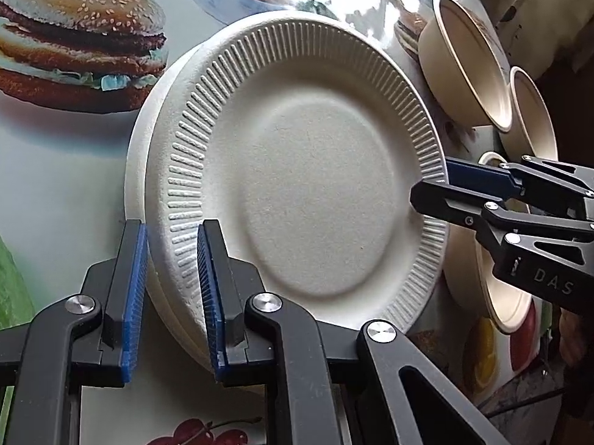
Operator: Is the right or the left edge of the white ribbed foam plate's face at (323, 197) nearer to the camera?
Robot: The left edge
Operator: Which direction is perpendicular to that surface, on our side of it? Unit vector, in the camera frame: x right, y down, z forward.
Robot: [0.59, -0.06, -0.81]
